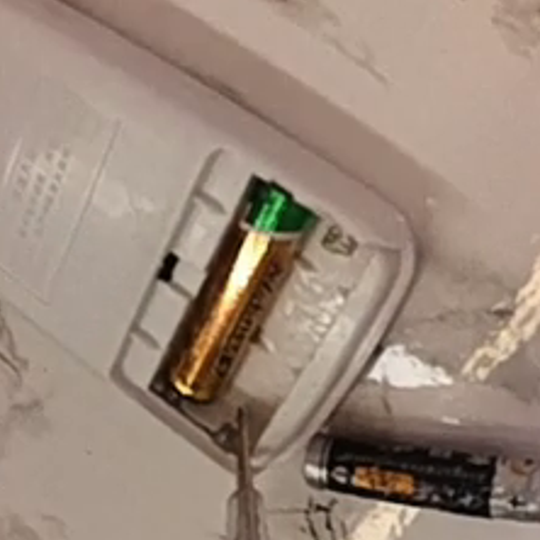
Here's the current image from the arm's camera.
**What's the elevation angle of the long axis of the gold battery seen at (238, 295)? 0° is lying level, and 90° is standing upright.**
2°.

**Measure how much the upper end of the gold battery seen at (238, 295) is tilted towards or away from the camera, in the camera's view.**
30° towards the camera.

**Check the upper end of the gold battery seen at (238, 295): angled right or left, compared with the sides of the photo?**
Right.

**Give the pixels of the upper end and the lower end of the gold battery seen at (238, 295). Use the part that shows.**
(291, 192) and (185, 398)

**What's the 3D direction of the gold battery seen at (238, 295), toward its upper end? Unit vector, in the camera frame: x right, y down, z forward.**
x=0.42, y=-0.79, z=-0.45

